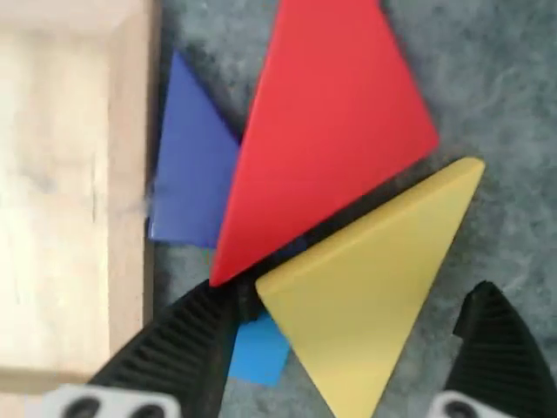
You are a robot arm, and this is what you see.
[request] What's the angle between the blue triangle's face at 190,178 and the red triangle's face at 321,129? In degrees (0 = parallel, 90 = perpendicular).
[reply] 7 degrees.
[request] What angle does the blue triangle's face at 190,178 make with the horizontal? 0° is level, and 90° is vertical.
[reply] 2 degrees.
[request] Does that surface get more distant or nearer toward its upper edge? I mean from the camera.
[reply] Nearer.
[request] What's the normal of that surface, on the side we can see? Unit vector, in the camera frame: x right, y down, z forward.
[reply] (0.05, 0.24, -0.97)
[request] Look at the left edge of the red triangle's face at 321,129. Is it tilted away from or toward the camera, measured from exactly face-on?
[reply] Toward.
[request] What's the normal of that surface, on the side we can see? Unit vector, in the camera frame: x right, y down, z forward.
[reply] (0.15, 0.29, -0.94)
